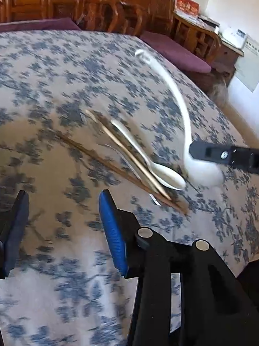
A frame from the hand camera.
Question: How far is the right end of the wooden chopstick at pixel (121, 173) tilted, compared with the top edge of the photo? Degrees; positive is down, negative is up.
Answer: 32

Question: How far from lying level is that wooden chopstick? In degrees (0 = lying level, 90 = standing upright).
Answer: 1°

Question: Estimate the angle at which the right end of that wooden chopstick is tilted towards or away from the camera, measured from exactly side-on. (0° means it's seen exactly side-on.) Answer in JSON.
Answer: {"direction": "towards", "degrees": 2}

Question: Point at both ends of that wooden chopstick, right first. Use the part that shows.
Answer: (186, 214) and (55, 132)

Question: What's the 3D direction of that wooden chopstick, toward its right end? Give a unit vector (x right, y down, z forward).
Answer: x=0.85, y=0.53, z=0.01

